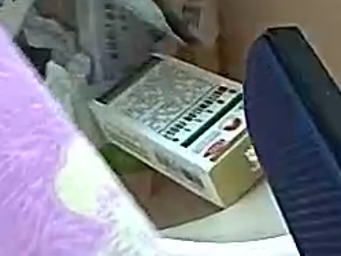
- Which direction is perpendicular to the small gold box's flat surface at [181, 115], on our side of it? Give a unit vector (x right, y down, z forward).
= (-0.37, -0.72, -0.59)
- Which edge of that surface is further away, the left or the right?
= left
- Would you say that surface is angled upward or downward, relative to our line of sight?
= up
